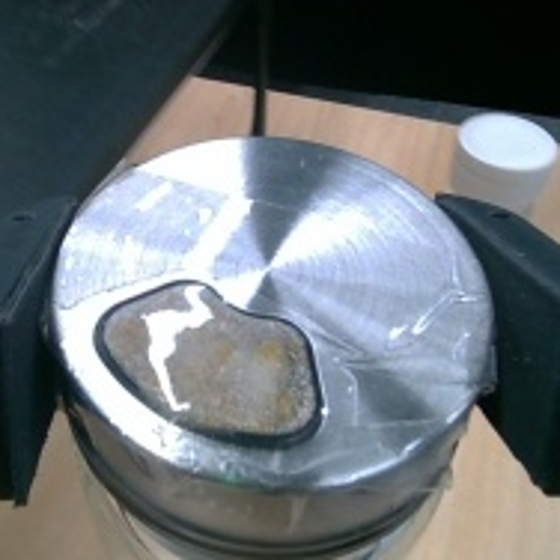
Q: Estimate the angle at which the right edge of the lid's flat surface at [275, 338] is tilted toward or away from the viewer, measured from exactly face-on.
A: 6° away
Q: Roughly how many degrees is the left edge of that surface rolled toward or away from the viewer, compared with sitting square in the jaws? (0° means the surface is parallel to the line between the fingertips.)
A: 1° away
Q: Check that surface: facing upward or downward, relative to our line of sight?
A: up
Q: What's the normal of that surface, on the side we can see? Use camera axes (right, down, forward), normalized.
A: (0.09, -0.57, -0.82)
